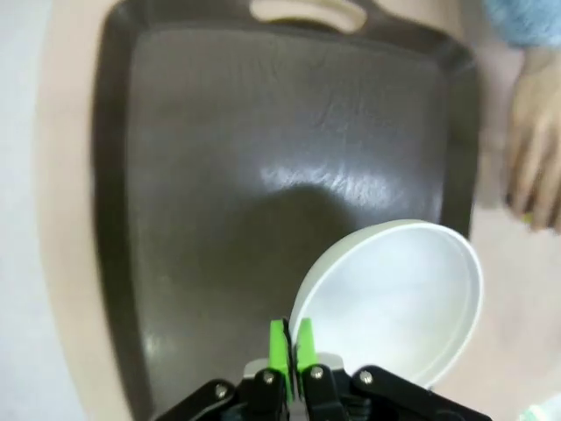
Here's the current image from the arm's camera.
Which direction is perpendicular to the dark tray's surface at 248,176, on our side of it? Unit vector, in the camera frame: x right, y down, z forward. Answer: (0.17, 0.18, -0.97)
